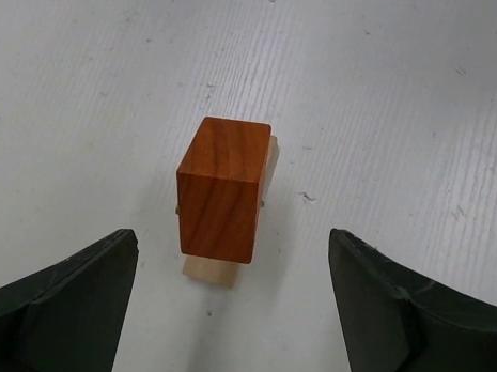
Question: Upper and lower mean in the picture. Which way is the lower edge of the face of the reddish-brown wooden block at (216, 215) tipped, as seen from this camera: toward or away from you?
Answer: away from me

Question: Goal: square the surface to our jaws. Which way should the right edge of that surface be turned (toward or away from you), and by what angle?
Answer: turn it away from me by 8 degrees

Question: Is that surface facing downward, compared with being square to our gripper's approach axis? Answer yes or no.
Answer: no

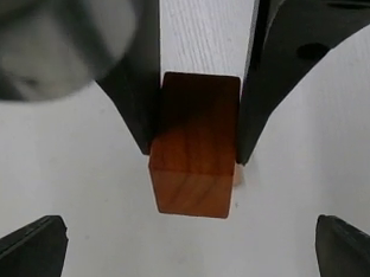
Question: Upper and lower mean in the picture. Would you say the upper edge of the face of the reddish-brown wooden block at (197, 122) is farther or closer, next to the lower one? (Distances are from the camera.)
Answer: farther

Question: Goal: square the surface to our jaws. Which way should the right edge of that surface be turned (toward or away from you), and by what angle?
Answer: turn it away from me by 1 degree

